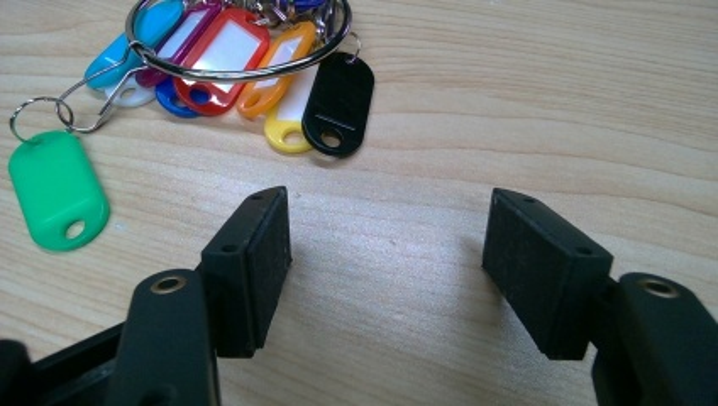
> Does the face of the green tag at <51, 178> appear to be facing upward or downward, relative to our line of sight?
Up.
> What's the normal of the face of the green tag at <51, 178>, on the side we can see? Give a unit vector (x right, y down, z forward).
[0.04, -0.51, -0.86]
